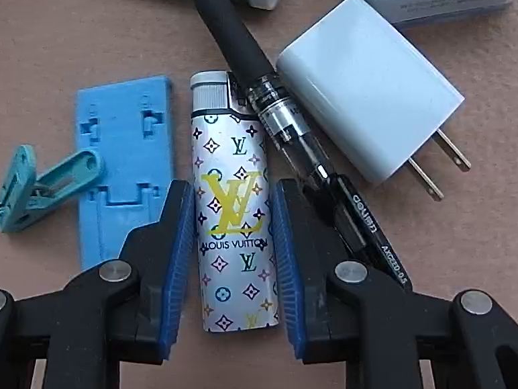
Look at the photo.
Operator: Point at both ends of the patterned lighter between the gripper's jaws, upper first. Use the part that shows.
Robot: (221, 70) and (243, 330)
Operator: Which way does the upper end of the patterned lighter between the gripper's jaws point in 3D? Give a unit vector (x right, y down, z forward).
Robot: [-0.10, -0.99, 0.06]
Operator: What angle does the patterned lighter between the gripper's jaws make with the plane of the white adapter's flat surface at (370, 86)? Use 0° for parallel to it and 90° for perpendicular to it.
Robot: 4°
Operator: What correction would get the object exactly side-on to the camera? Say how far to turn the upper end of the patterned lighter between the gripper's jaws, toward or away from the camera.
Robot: Turn it 3° toward the camera
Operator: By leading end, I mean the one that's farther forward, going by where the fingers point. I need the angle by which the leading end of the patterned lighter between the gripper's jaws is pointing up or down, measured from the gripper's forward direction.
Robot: 57° up
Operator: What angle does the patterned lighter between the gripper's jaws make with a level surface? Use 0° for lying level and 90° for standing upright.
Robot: 3°
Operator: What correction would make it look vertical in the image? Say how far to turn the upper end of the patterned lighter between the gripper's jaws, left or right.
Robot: Turn it 5° right
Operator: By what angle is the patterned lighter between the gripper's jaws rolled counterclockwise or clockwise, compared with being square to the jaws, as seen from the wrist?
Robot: 6° counterclockwise
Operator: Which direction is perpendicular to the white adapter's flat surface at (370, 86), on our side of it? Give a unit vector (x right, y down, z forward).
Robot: [-0.16, -0.11, -0.98]
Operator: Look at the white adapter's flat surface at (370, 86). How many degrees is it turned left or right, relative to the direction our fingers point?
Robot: 16° left
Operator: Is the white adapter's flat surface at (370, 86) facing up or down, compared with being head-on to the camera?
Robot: Up
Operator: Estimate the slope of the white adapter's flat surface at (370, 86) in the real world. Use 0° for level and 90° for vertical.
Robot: 1°
